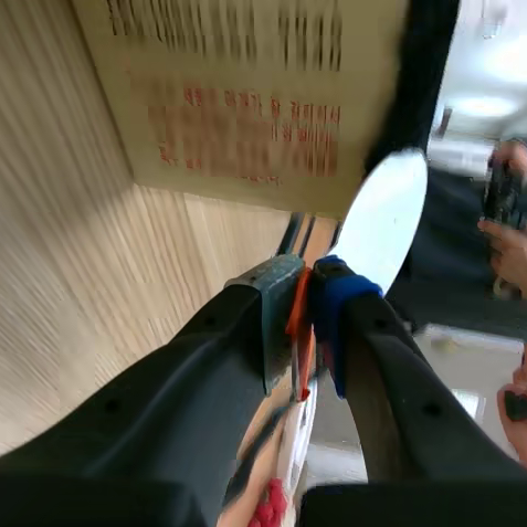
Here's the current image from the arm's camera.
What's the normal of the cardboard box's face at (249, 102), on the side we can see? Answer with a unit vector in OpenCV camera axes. (-0.37, 0.68, -0.63)
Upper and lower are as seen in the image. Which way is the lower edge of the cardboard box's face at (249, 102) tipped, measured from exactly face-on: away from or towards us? Away from us.
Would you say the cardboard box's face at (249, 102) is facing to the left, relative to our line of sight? Yes.
